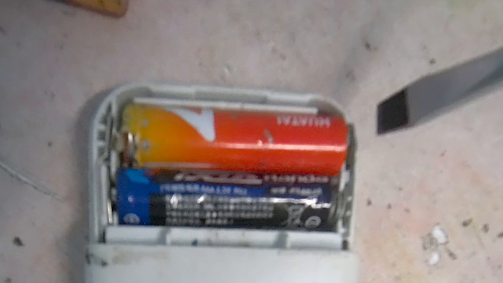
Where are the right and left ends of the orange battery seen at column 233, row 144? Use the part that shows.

column 347, row 153 and column 121, row 136

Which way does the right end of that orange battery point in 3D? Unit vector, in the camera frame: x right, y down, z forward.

(0.99, 0.08, 0.14)

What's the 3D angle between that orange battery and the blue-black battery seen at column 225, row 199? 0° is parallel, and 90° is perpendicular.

4 degrees

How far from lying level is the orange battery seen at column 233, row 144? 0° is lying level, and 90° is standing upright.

0 degrees

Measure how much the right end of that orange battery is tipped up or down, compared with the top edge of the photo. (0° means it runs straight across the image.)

4 degrees down

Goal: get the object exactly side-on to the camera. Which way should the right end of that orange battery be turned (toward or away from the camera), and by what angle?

turn it 6 degrees toward the camera

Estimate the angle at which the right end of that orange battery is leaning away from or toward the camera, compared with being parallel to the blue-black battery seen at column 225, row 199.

3 degrees toward the camera

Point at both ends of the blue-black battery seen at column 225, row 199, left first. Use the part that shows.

column 114, row 199 and column 338, row 199

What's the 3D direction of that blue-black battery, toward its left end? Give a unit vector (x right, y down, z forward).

(-0.98, -0.03, -0.19)

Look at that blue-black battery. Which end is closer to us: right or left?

the left end

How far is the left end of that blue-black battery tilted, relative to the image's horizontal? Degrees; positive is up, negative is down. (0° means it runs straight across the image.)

0

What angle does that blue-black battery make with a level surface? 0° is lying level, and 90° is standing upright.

2 degrees

